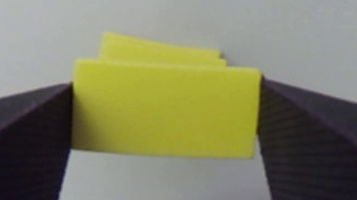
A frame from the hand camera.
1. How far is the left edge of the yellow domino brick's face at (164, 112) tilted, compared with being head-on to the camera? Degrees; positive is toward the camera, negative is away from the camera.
0
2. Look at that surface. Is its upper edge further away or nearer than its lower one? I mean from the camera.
nearer
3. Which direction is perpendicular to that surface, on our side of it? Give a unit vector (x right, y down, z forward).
[0.03, 0.17, -0.99]
